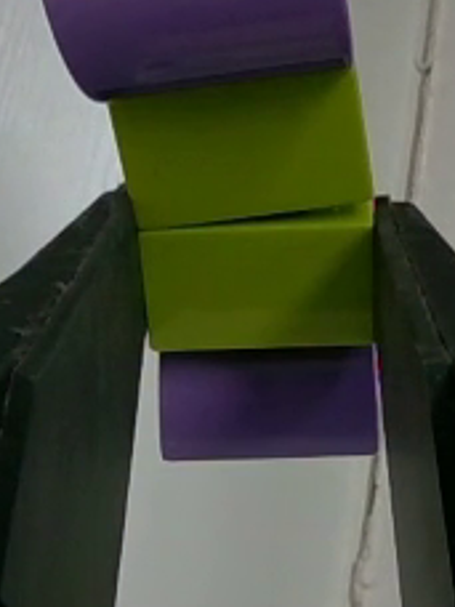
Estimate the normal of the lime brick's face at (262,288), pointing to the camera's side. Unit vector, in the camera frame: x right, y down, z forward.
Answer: [-0.07, 0.57, -0.82]
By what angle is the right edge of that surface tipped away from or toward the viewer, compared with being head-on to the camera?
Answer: 3° toward the viewer
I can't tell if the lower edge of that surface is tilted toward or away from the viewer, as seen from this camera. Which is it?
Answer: Away from the viewer
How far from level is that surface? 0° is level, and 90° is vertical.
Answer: 46°
